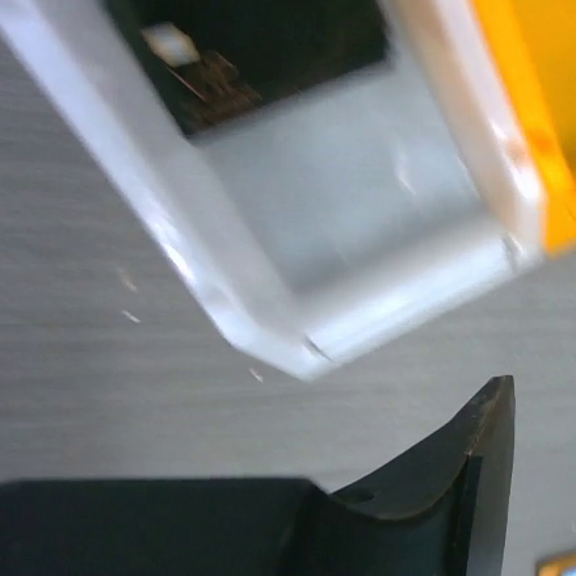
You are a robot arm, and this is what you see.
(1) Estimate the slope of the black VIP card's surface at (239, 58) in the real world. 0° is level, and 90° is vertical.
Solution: 3 degrees
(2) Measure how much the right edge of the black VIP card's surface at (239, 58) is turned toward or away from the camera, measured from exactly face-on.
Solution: toward by 6 degrees
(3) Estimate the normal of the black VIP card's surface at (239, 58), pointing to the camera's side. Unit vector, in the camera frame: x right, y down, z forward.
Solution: [-0.04, 0.30, -0.95]
